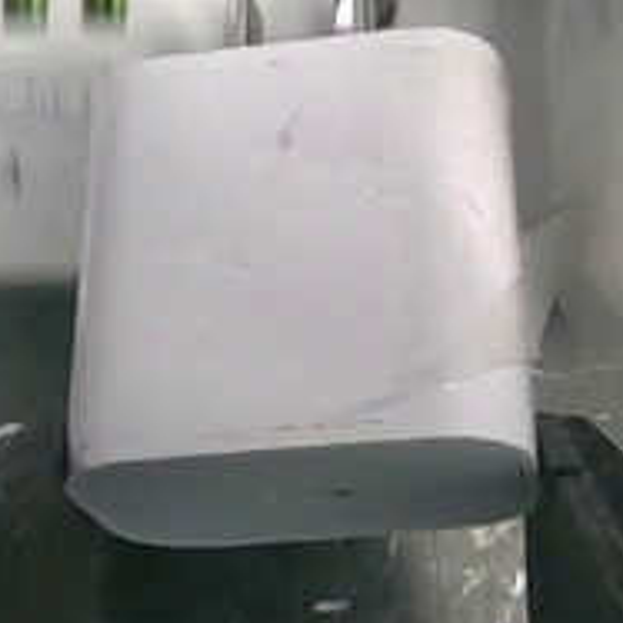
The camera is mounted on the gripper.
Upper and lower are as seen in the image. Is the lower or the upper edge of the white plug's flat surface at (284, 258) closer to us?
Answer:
lower
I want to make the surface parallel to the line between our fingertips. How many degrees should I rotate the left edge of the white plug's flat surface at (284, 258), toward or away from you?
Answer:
turn it toward me by 5 degrees
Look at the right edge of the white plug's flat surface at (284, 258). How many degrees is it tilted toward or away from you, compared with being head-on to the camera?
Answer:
toward by 8 degrees
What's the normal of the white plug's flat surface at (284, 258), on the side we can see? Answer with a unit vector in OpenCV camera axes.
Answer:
x=-0.12, y=-0.34, z=-0.93
